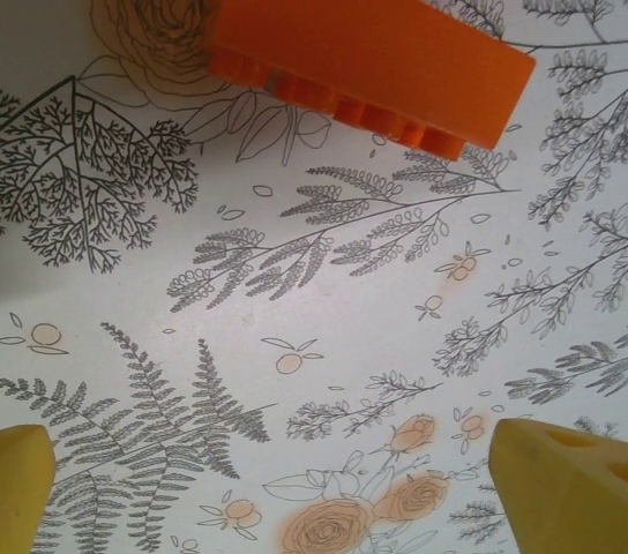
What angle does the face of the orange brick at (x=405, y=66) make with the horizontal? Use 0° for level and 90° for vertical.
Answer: 2°
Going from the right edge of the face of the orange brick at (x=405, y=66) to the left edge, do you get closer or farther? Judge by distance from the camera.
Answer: closer
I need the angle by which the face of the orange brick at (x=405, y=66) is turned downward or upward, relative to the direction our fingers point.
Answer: up by 1°
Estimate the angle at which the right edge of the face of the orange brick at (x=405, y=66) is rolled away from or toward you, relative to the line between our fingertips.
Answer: away by 10°
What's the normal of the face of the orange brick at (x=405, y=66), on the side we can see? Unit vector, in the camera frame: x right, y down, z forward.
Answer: x=0.28, y=0.42, z=-0.87
